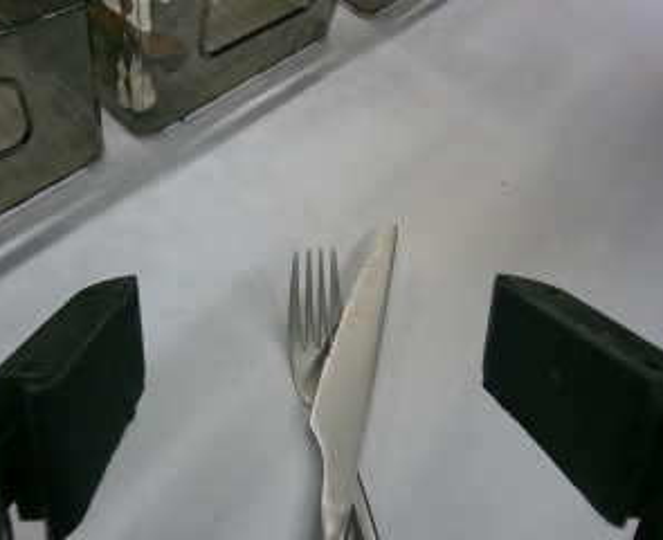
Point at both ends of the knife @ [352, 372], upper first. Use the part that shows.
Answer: [383, 224] and [317, 535]
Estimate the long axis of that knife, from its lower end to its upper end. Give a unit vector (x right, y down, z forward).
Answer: [0.21, -0.80, 0.57]
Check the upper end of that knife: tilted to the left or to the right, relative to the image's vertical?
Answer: Right.
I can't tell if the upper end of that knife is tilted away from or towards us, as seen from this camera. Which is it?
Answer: Away.
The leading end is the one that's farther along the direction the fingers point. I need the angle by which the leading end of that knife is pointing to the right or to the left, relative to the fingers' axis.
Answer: Right by 19°.
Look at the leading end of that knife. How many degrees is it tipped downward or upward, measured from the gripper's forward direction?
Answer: Up by 38°.
